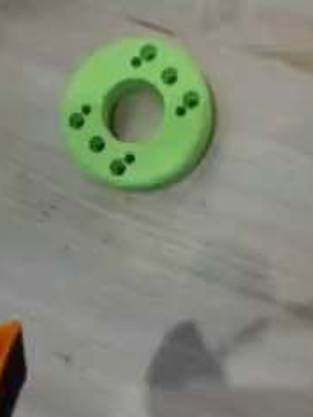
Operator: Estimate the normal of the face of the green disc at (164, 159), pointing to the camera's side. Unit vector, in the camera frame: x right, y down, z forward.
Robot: x=-0.20, y=-0.17, z=-0.96
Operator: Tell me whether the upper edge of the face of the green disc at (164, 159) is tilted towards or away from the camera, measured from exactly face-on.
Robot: Away.
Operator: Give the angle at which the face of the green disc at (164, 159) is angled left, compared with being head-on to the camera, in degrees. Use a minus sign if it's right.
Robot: 11
